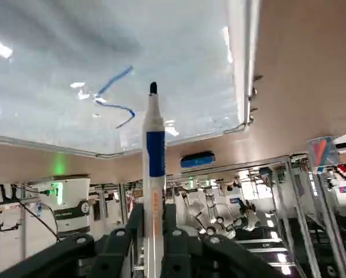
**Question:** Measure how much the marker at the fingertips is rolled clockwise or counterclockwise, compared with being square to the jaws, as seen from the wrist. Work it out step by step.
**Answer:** Ends: upper x=153, y=82; lower x=153, y=277
Axis, lower to upper (right, down, forward): x=0.00, y=-1.00, z=0.00
Fingers: x=-0.01, y=-0.11, z=0.99
Result: 0 degrees

